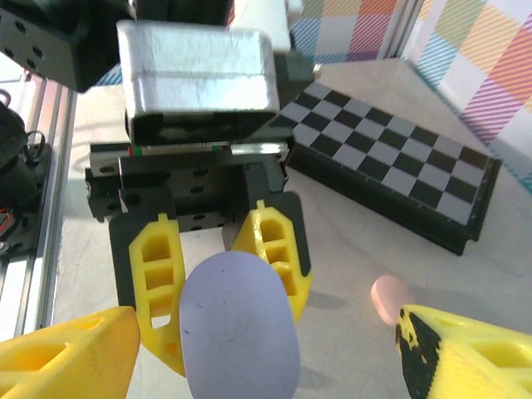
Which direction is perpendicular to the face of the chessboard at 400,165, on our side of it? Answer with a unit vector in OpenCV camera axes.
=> x=0.07, y=-0.60, z=-0.79
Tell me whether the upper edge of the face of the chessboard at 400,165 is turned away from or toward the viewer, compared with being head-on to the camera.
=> Away
